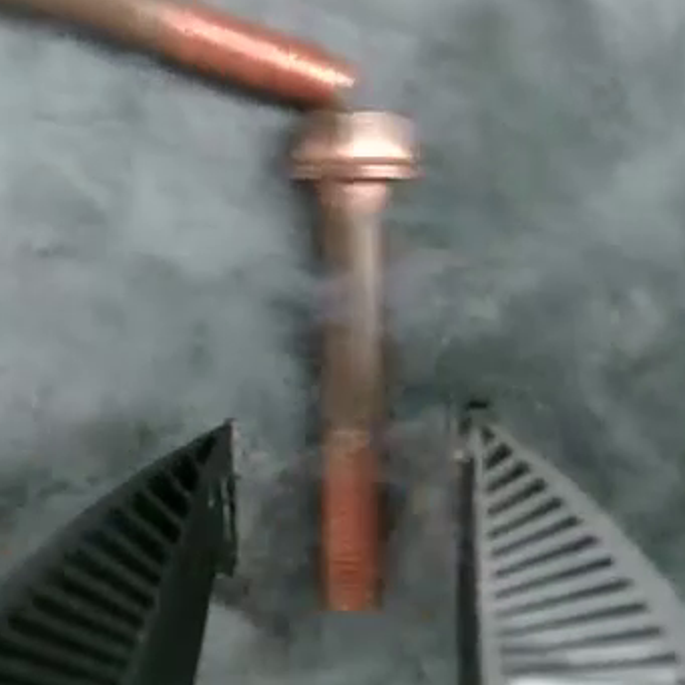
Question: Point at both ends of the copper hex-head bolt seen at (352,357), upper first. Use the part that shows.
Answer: (351,111) and (354,610)

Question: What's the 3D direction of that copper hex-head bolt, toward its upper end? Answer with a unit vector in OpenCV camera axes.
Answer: (-0.01, -0.99, -0.14)

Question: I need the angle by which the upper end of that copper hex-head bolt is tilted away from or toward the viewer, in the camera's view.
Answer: Toward by 10°.

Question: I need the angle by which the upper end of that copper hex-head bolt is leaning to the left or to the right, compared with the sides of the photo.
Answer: 0°.

